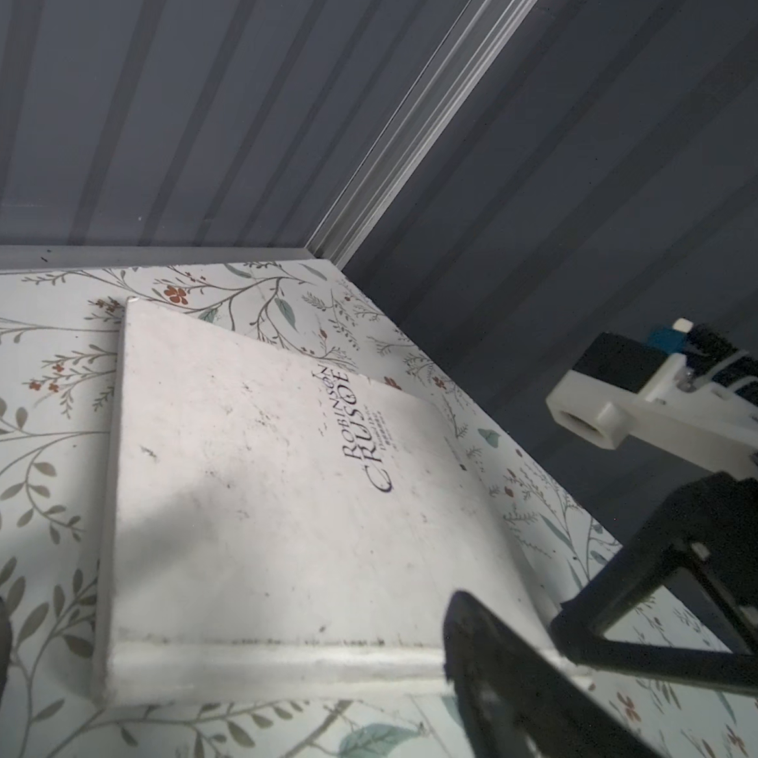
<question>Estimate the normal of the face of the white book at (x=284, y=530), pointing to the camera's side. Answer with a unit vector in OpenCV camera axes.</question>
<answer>x=0.63, y=-0.66, z=-0.40</answer>
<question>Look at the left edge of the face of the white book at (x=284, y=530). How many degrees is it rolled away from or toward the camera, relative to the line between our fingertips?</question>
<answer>28 deg toward</answer>
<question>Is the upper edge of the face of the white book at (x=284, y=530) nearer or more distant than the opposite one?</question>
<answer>more distant</answer>
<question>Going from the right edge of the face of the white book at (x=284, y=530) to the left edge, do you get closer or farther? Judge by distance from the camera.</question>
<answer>closer</answer>
